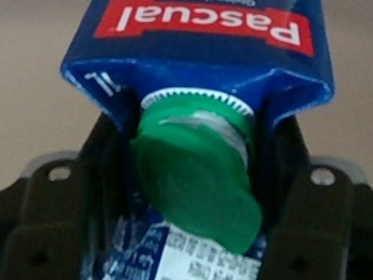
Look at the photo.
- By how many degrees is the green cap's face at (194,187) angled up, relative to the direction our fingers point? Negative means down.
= -12
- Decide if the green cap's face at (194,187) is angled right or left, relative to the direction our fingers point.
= Left
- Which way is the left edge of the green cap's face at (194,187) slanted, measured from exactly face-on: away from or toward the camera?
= Away
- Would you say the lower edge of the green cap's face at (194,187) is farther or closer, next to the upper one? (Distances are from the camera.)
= Farther
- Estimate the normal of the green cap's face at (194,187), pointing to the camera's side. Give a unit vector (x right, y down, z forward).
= x=-0.39, y=0.57, z=-0.72
